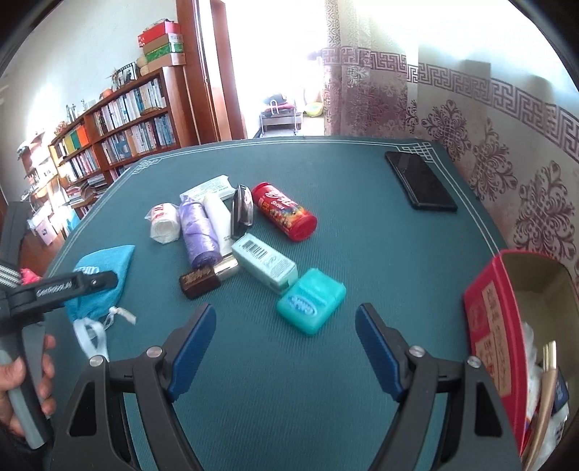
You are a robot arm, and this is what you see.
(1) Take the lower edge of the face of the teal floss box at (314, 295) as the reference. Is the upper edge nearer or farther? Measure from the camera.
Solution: farther
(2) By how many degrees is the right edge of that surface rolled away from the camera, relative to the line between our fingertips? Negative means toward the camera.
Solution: -4
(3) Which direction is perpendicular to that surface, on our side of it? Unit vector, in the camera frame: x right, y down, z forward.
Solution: x=-0.06, y=-0.69, z=-0.72
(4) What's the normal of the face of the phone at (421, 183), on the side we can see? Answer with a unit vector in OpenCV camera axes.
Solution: x=-0.10, y=-0.70, z=-0.71
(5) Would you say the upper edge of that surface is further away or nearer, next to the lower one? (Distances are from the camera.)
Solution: further away
